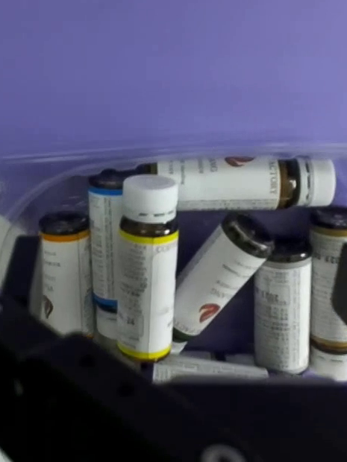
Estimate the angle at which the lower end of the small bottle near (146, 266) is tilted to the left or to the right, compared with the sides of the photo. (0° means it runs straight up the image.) 1 deg left
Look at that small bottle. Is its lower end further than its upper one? Yes
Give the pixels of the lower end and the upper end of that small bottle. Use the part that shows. (145, 362) and (147, 175)
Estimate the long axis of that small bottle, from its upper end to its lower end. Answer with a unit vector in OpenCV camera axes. (-0.03, 0.94, 0.34)
